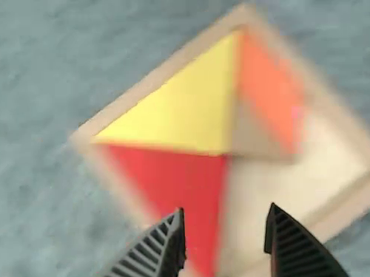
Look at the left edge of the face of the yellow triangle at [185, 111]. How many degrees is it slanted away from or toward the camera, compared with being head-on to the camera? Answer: Away by 11°
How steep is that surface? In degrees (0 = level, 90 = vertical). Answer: 2°
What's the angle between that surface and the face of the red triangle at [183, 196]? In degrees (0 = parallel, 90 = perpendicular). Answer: 2°
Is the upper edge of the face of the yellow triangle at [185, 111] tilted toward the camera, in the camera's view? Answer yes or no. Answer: No
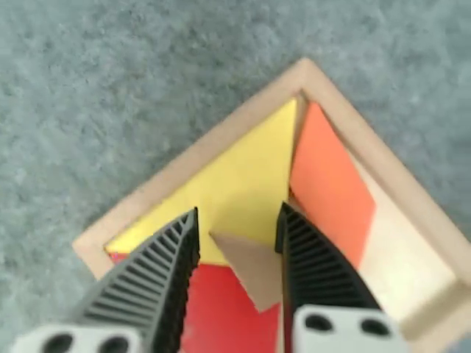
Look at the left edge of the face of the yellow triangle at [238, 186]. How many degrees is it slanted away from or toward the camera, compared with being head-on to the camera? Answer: Away by 2°
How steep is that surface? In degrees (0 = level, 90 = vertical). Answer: 1°
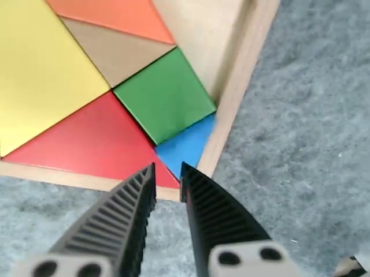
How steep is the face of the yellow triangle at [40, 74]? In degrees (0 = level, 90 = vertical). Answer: 2°
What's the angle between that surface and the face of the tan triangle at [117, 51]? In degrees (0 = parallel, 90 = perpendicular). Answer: 4°
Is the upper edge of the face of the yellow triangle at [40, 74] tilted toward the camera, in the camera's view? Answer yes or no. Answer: Yes
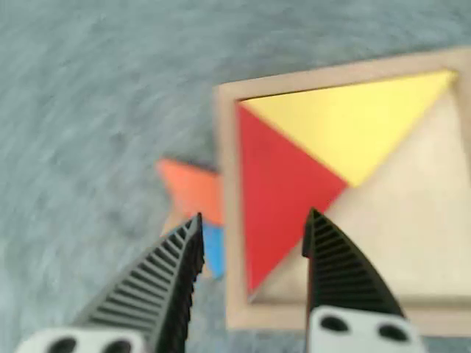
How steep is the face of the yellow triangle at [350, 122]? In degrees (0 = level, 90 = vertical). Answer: 1°
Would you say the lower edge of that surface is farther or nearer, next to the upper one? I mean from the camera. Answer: Nearer
